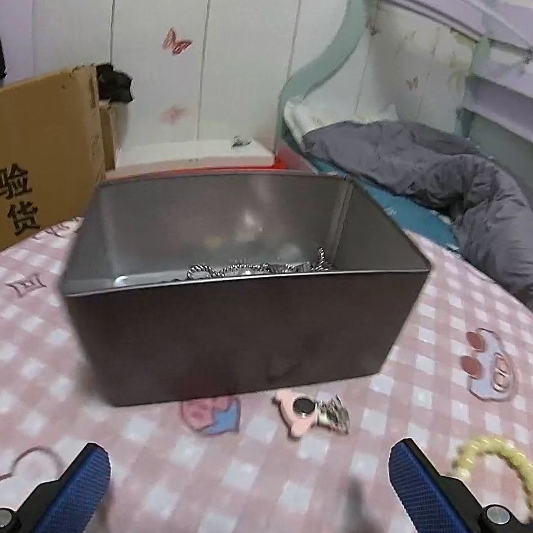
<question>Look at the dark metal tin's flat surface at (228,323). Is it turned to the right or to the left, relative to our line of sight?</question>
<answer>Right</answer>
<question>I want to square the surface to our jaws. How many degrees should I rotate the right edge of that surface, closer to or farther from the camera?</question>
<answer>Turn it 11 degrees closer to the camera</answer>
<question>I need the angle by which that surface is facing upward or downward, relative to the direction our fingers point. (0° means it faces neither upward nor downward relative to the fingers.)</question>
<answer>35 degrees down</answer>
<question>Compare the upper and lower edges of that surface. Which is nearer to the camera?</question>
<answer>Upper</answer>
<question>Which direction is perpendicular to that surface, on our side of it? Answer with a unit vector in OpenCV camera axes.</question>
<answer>(0.22, 0.60, -0.77)</answer>
